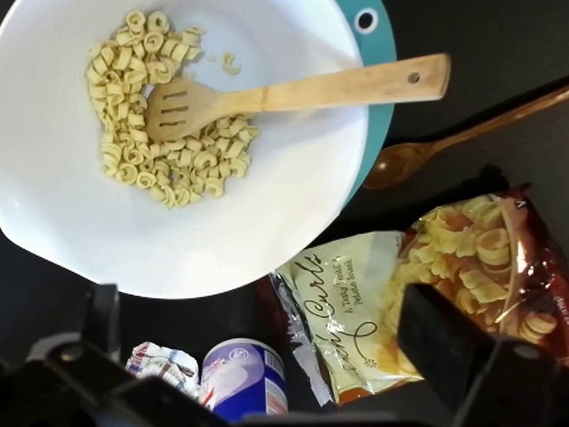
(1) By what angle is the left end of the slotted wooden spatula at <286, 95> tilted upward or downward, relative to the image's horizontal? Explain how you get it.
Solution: Ends: left <144, 113>; right <449, 75>
Result: 7° downward.
